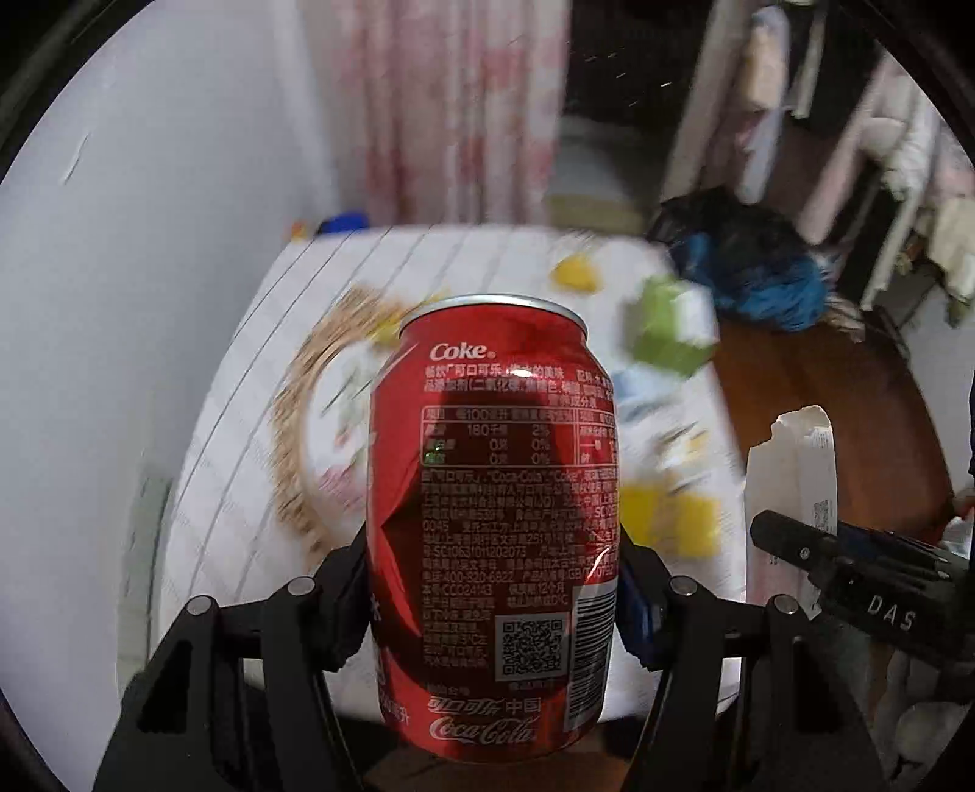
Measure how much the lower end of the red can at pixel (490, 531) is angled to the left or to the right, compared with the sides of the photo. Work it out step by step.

Ends: lower (492, 761); upper (488, 295)
Result: 0 degrees

